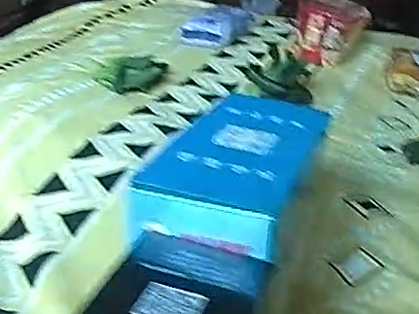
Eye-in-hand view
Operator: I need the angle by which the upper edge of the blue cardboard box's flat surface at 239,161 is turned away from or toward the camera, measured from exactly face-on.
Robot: away by 65°
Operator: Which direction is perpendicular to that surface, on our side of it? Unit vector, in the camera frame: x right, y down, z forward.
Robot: [0.08, -0.91, -0.41]
